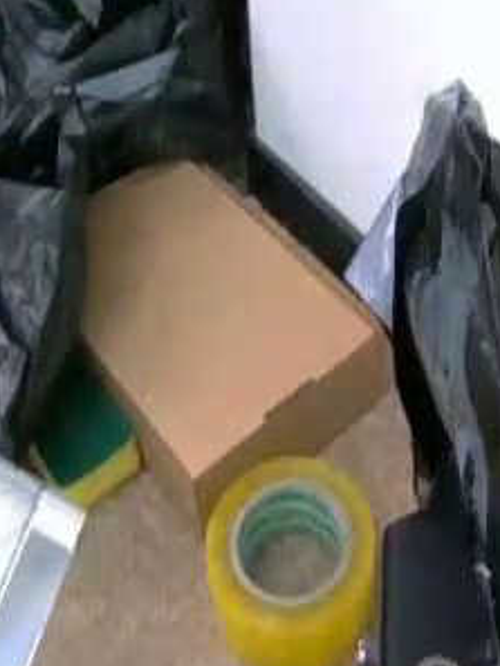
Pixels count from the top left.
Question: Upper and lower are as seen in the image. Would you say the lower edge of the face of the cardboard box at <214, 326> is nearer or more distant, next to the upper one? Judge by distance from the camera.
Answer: nearer

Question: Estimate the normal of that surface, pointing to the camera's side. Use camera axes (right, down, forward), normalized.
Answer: [-0.05, -0.76, -0.65]

